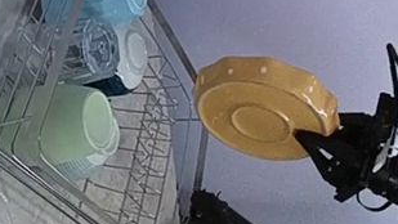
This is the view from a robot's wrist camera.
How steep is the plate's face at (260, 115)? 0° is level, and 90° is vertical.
73 deg
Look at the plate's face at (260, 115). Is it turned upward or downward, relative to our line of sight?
downward
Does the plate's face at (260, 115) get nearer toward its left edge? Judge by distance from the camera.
no
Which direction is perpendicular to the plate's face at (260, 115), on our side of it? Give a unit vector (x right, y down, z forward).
(-0.40, 0.77, -0.49)
